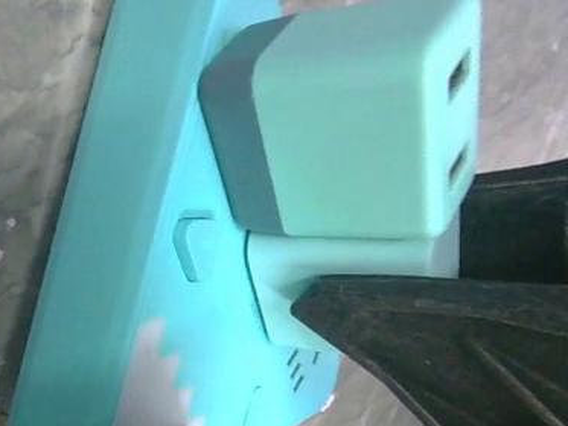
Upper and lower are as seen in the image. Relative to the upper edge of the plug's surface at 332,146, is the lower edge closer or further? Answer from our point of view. further
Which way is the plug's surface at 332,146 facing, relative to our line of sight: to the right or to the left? to the left
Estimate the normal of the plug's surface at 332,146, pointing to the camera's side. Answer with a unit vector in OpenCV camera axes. x=-0.34, y=0.57, z=-0.75
